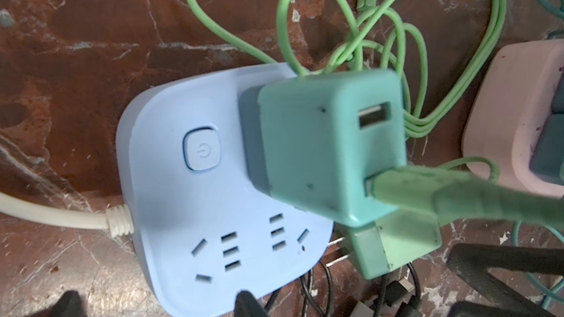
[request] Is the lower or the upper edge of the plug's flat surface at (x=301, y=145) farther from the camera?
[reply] lower
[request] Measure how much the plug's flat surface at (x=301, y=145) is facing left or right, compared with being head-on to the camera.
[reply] 45° left
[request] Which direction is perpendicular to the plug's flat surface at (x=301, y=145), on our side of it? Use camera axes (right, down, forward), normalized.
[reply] [-0.73, 0.26, -0.63]
